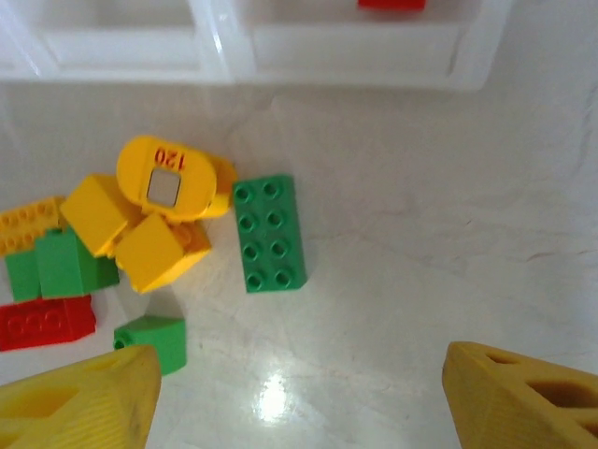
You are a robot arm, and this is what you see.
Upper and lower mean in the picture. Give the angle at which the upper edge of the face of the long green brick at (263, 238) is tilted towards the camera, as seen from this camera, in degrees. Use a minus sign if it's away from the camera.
7
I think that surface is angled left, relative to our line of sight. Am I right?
Yes.
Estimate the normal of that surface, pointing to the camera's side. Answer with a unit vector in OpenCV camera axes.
[-0.16, 0.07, -0.98]
